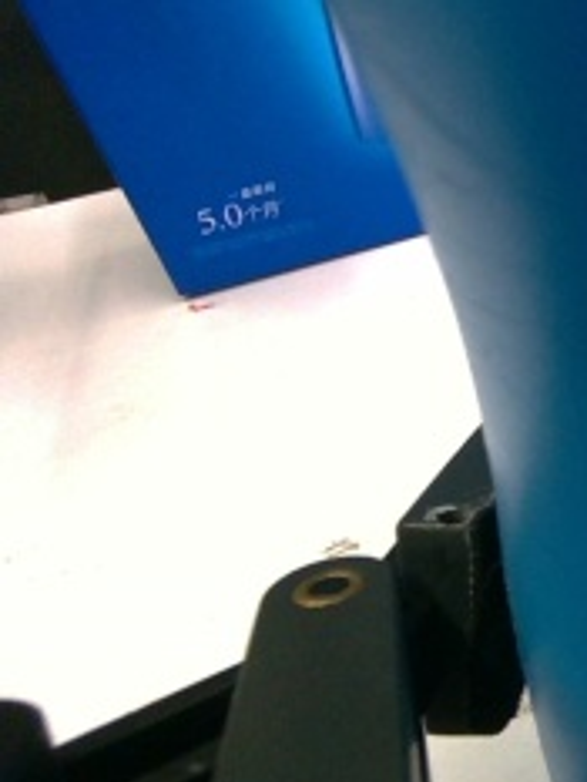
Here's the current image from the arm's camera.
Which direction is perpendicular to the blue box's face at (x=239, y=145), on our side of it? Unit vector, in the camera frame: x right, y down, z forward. [0.13, 0.43, -0.89]
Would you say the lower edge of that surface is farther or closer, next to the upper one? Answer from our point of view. farther
